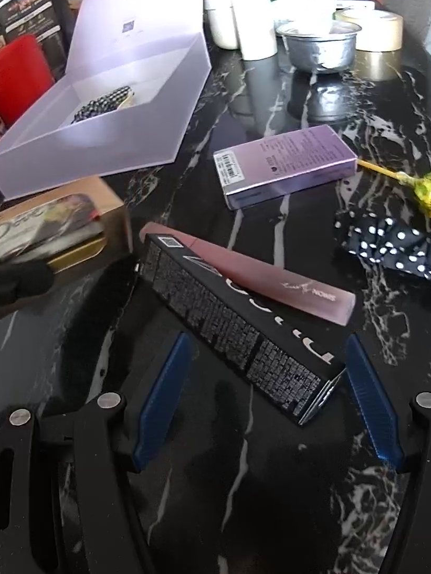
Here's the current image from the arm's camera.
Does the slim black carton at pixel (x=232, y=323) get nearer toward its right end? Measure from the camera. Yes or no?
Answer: Yes.
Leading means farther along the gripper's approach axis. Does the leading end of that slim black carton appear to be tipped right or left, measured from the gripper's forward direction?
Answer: Left.
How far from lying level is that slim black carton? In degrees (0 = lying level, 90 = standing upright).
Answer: 3 degrees.
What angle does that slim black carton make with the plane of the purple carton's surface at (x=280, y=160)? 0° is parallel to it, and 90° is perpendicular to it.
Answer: 2 degrees.
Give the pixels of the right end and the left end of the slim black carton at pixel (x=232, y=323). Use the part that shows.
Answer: (x=327, y=398) and (x=142, y=241)
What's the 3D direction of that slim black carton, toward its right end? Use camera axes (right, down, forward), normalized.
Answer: x=0.66, y=0.55, z=-0.50
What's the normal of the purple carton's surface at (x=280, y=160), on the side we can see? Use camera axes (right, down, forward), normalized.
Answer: x=-0.26, y=-0.50, z=-0.83
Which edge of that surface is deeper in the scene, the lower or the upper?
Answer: The upper edge.
